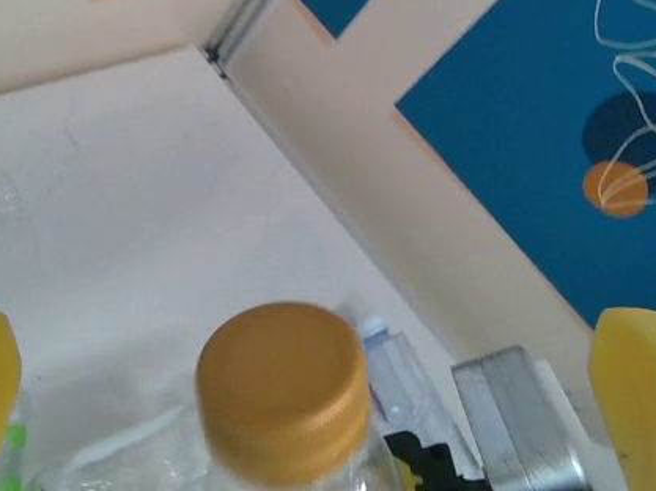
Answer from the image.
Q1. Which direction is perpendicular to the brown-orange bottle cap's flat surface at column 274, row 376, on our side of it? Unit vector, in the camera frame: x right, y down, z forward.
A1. x=-0.06, y=-0.70, z=-0.71

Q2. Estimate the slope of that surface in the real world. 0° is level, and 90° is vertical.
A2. 38 degrees.

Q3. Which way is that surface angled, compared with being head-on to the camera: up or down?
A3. Up.

